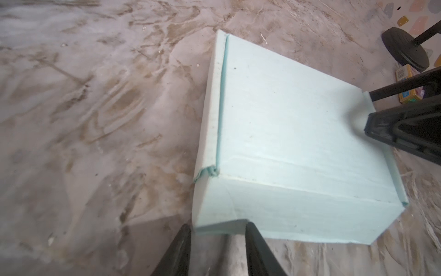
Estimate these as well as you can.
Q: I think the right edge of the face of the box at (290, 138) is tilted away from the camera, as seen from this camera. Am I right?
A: yes
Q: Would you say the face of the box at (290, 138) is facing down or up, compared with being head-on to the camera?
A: up
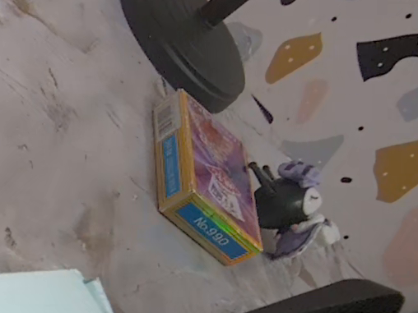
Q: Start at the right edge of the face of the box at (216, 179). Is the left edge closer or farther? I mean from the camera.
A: closer
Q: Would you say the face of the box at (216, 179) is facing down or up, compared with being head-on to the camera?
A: up
